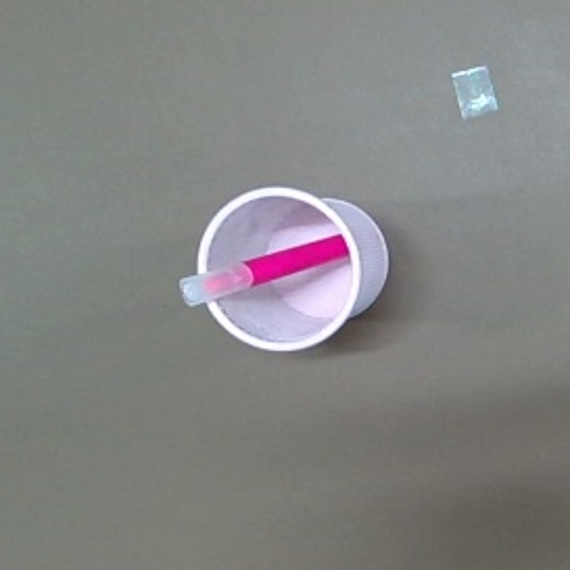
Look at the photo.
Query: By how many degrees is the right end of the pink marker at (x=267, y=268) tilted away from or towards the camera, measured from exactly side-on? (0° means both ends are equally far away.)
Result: Away by 32°
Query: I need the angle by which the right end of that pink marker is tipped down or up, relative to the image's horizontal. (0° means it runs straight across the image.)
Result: Up by 17°
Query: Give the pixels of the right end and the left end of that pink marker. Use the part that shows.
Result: (x=347, y=244) and (x=182, y=295)
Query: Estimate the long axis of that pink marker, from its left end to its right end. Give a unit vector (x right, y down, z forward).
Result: x=0.80, y=-0.28, z=0.53
